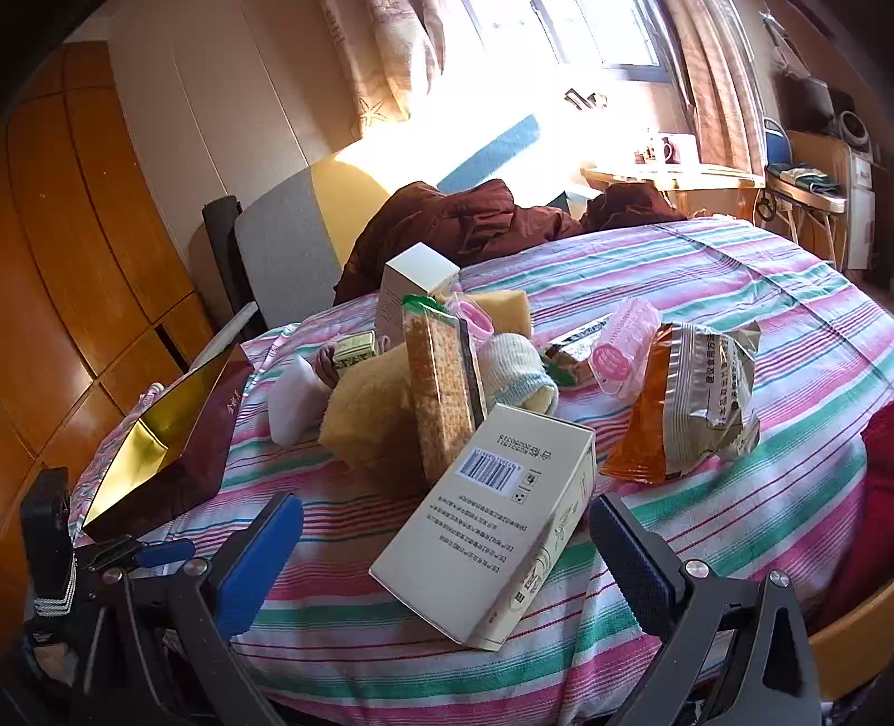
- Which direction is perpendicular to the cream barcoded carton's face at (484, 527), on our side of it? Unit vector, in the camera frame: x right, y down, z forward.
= [-0.32, -0.74, -0.59]
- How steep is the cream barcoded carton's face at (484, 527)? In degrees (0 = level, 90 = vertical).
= 5°.
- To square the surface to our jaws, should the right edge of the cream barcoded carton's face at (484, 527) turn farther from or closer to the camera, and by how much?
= Turn it 19° farther from the camera.
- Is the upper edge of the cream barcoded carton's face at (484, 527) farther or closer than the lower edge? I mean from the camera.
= Farther.
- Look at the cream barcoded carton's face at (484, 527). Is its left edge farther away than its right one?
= Yes.
